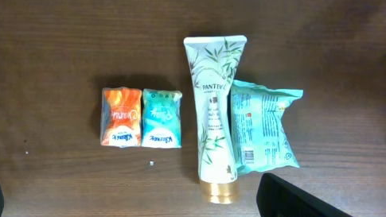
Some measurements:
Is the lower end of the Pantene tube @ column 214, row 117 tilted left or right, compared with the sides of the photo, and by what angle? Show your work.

Ends: lower column 218, row 203; upper column 209, row 35
Result: Right by 3°

